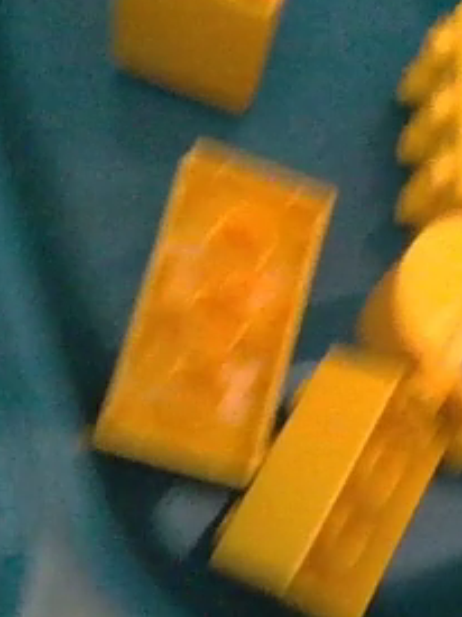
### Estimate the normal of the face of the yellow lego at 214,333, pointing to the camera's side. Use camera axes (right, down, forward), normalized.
(0.16, -0.29, -0.94)

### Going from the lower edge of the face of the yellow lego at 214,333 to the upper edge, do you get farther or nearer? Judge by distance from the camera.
Farther

